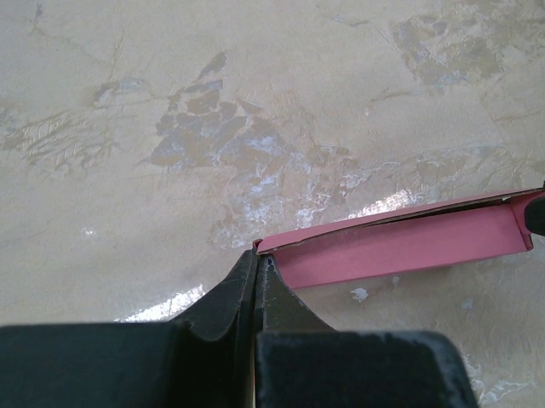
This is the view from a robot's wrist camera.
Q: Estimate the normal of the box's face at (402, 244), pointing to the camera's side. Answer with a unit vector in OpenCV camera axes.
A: [-0.05, -0.10, -0.99]
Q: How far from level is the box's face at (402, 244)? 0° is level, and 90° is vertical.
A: 12 deg
